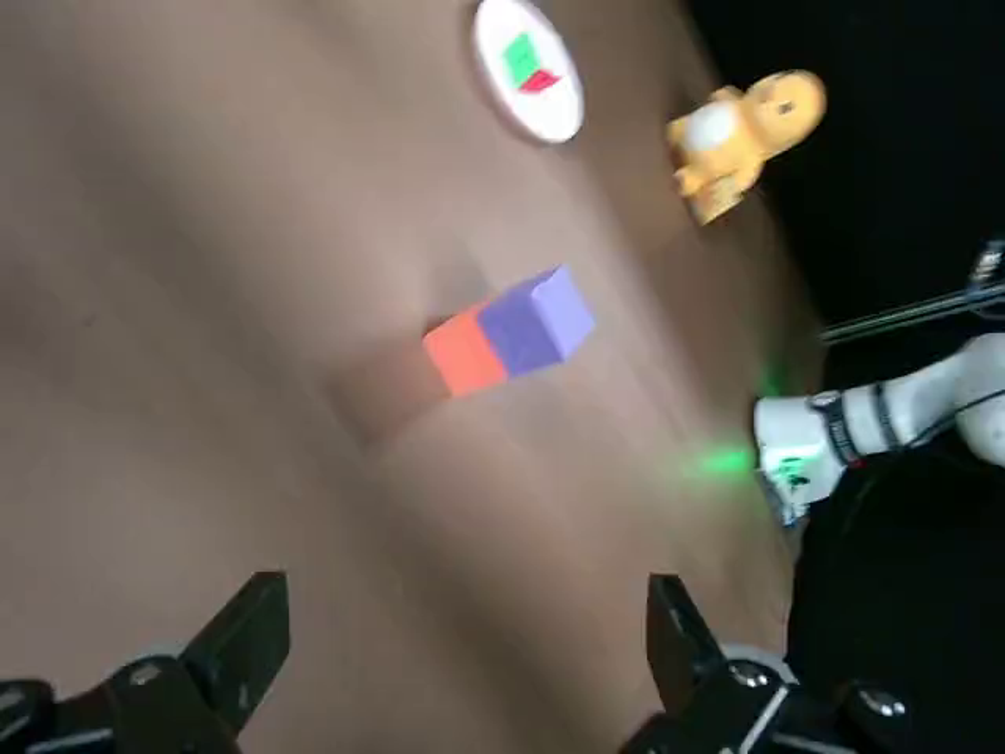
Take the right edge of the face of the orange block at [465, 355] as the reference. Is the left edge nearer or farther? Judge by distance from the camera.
farther
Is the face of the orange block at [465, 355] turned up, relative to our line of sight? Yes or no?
no
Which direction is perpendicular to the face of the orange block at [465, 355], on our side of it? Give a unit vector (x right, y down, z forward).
[-0.50, 0.46, -0.73]
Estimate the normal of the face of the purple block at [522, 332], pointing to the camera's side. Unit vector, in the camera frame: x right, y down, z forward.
[-0.50, 0.47, -0.73]
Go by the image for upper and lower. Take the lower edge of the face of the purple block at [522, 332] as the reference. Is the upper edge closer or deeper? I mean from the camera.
closer
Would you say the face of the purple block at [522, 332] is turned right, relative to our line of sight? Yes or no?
no
